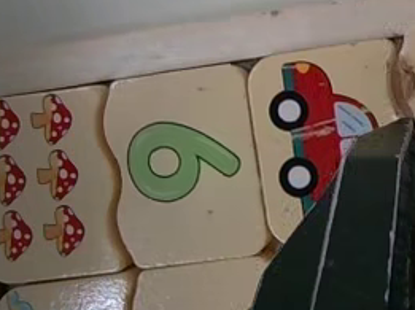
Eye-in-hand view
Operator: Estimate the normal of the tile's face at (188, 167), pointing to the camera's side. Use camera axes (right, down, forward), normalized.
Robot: x=-0.40, y=0.11, z=-0.91
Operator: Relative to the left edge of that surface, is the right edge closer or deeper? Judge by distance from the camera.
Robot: closer
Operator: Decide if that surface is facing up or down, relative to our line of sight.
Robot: down
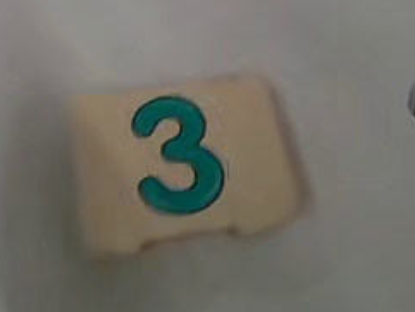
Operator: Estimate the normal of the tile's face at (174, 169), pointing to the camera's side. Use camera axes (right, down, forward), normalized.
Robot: x=0.10, y=-0.34, z=-0.93
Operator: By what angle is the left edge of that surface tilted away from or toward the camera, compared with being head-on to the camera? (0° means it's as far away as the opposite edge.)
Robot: 4 degrees toward the camera
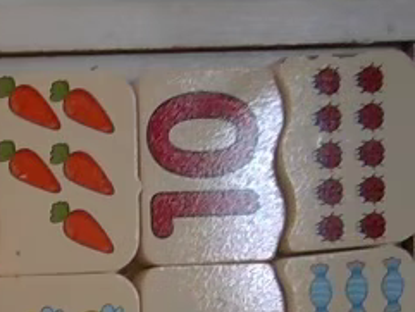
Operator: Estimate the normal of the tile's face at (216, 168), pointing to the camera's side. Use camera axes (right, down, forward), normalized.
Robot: x=0.49, y=-0.22, z=-0.84
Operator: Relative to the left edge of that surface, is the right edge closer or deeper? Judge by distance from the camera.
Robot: deeper
